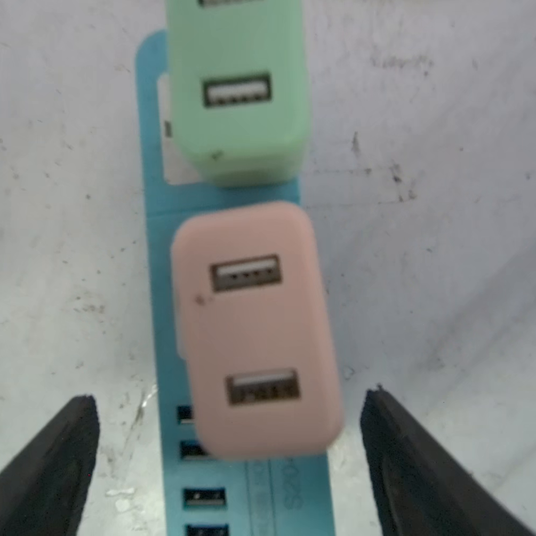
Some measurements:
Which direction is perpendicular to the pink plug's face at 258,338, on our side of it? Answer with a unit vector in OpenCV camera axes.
(-0.02, 0.07, -1.00)
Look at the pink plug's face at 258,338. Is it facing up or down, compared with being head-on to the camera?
Down
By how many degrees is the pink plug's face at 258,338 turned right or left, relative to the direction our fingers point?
Left by 10 degrees
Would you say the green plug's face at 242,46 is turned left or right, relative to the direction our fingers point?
Left
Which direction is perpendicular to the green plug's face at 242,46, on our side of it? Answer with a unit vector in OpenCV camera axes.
(0.00, 0.09, -1.00)
